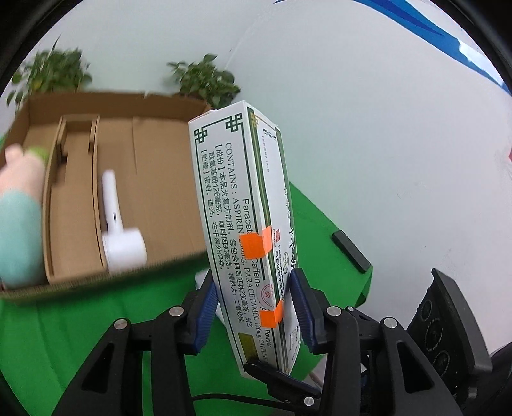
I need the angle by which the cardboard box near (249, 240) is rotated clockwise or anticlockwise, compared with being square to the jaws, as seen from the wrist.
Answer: anticlockwise by 8 degrees
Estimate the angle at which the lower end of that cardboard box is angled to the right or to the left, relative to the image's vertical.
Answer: right by 8 degrees
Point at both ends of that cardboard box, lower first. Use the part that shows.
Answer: (269, 377) and (232, 102)
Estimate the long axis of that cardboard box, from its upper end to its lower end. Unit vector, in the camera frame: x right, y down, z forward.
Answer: x=0.12, y=0.99, z=0.05
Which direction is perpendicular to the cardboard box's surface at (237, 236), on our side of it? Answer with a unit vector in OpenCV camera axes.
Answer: x=-0.38, y=0.11, z=-0.92
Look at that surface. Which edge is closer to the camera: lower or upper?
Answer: upper
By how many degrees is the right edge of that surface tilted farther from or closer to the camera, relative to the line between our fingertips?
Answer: closer by 23 degrees
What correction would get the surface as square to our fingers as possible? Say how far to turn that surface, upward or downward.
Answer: turn it down by 4 degrees
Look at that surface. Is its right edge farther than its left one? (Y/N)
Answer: N
